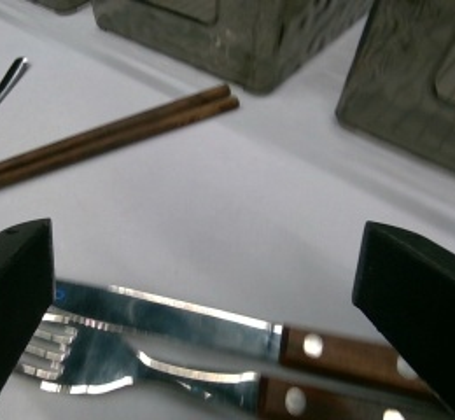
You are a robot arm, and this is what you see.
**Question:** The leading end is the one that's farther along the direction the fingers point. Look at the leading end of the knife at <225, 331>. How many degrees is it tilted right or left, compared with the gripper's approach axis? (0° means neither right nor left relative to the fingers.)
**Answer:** 71° left

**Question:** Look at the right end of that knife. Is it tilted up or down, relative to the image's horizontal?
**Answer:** down

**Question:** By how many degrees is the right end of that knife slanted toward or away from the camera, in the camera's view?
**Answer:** 6° toward the camera

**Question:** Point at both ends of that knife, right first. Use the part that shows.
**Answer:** <435, 379> and <53, 292>

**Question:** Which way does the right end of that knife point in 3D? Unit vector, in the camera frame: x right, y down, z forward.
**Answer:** [0.98, 0.14, -0.13]

